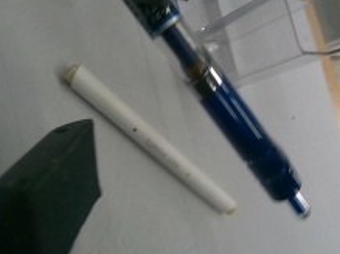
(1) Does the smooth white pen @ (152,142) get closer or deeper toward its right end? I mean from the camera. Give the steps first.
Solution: Ends: right (233,211); left (69,70)
Axis, left to right (right, down, forward): [0.67, 0.62, 0.42]
Result: deeper
